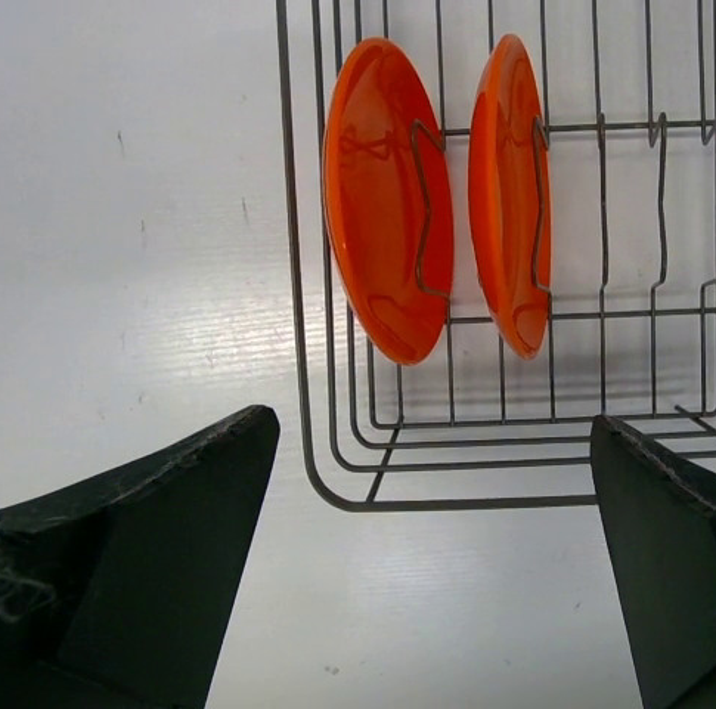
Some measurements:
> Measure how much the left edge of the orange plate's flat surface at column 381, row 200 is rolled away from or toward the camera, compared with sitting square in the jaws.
Toward the camera by 72°
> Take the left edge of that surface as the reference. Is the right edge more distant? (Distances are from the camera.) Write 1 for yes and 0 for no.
1
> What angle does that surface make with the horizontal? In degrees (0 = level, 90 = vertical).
71°
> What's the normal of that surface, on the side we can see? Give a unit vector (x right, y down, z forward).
x=0.89, y=0.00, z=-0.46
